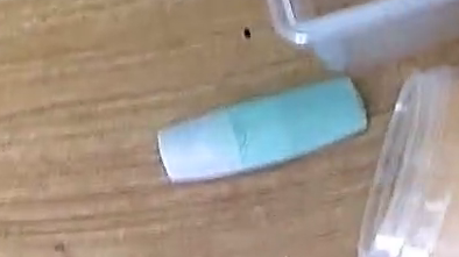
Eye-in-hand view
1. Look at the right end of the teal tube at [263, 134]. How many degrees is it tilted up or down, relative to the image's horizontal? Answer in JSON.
{"direction": "up", "degrees": 17}
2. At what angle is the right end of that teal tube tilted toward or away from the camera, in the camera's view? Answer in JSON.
{"direction": "toward", "degrees": 4}
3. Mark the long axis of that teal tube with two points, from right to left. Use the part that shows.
[364, 99] and [161, 162]
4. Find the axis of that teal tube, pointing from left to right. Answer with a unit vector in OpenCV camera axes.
x=0.94, y=-0.31, z=-0.11
